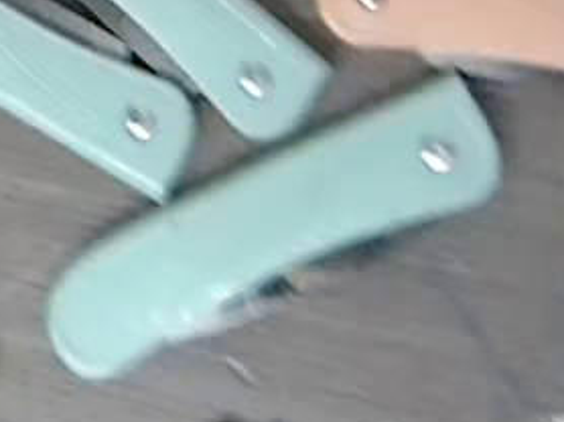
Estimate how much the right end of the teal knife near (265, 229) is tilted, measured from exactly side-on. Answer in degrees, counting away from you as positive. -8
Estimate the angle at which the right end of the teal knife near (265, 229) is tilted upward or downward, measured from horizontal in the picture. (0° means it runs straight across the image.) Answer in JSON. {"direction": "up", "degrees": 27}
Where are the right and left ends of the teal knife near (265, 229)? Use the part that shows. (485, 117) and (51, 339)
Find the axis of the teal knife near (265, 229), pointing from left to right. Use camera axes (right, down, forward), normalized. x=0.89, y=-0.45, z=-0.13
